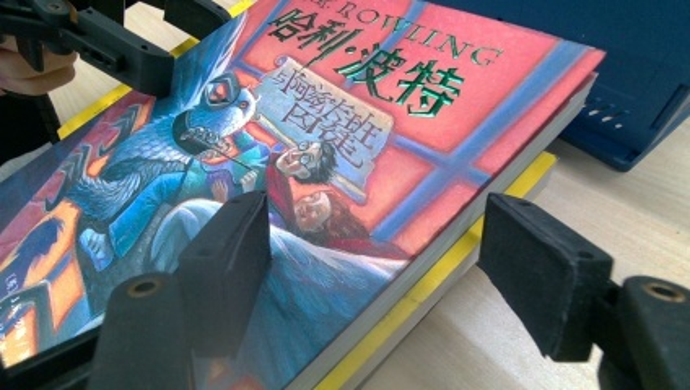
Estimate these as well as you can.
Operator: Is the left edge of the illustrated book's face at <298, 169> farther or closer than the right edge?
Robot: Farther.
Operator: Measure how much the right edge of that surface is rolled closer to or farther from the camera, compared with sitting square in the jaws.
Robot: 14° closer.
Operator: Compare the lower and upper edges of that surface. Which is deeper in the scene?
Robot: Upper.
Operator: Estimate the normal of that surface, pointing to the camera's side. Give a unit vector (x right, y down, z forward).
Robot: x=-0.24, y=-0.49, z=-0.84
